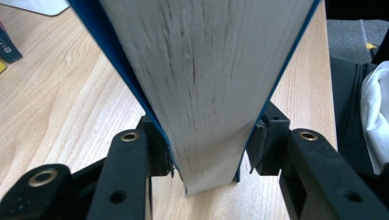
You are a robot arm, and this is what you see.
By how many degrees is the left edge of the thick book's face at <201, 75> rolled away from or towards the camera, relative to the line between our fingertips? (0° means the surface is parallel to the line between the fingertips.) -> 10° towards the camera
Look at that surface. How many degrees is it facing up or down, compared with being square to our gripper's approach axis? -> 32° down
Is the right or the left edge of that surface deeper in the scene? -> The right edge
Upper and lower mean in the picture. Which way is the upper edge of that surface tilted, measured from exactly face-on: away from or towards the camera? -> Towards the camera
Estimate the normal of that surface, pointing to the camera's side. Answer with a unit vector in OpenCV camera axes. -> x=0.18, y=0.75, z=-0.64
